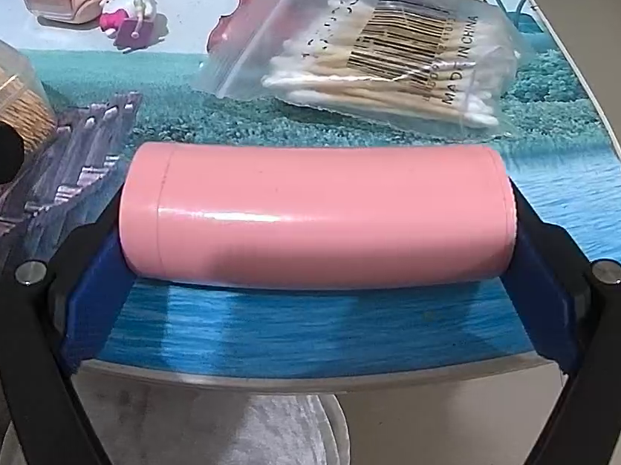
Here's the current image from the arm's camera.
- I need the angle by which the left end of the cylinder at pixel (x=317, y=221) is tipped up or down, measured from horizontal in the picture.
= up by 1°
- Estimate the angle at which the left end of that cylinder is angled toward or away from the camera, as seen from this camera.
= toward by 1°
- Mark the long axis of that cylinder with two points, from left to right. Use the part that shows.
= (x=119, y=205) and (x=515, y=215)
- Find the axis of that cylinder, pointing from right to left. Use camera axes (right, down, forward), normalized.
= (-1.00, -0.03, 0.00)
